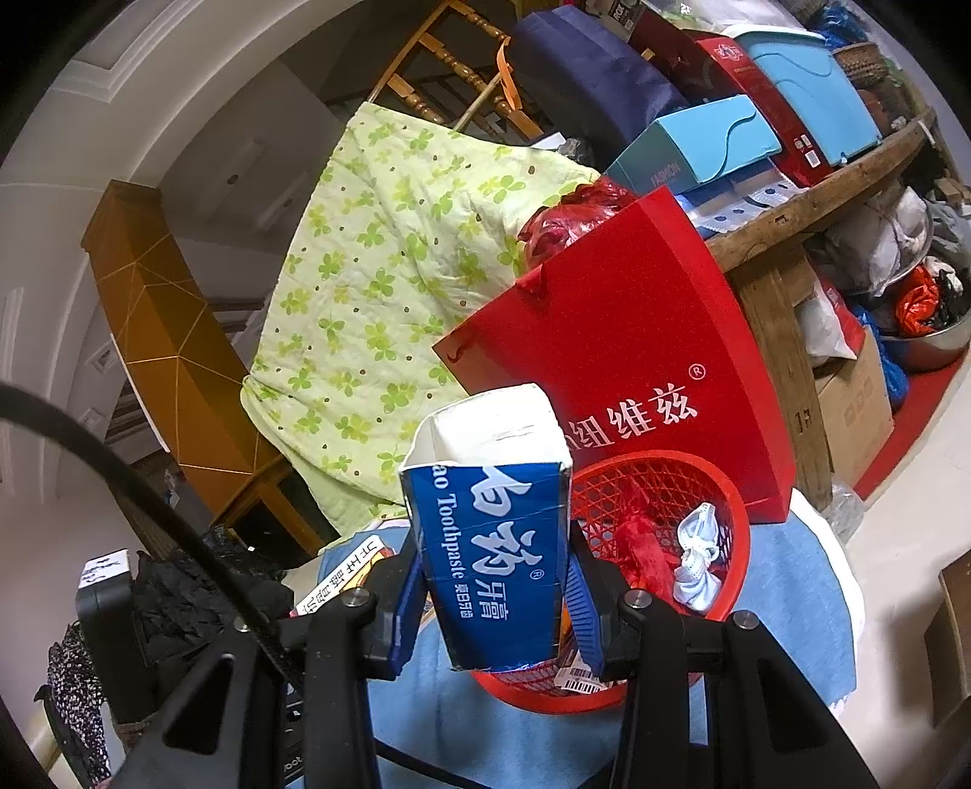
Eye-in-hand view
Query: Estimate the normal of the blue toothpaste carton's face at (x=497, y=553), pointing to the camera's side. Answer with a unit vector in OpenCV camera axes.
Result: [0.01, 0.26, -0.96]
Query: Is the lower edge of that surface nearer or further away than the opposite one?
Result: further away
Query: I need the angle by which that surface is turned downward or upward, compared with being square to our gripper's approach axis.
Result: 6° downward
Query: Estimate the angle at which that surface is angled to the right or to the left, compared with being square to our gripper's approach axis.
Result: 1° to the right
